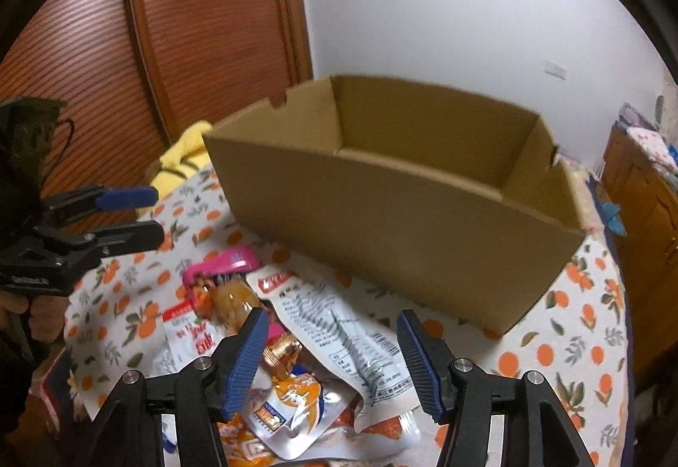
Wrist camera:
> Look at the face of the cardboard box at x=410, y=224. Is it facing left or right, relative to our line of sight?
Left
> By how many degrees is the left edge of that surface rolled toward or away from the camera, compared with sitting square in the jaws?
Away by 31°
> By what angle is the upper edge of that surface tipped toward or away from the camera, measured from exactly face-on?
Toward by 43°
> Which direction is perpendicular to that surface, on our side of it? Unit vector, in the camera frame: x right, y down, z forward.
[-0.50, 0.67, -0.55]
